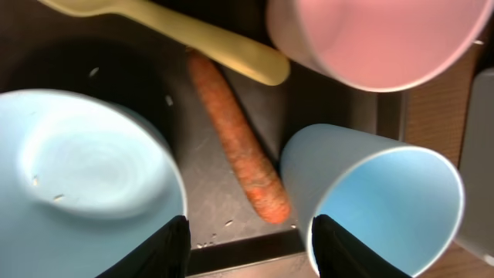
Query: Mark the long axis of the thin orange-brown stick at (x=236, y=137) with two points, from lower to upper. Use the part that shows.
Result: (x=280, y=223) and (x=192, y=50)
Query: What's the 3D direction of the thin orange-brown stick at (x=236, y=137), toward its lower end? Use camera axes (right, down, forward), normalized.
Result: x=0.44, y=0.87, z=0.22
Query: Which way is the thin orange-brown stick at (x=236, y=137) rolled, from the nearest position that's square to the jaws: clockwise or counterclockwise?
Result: CCW.
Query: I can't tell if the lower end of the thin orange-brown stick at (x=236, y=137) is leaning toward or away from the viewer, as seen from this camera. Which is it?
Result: Away.
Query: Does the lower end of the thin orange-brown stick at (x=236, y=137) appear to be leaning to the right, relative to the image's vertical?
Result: Yes.
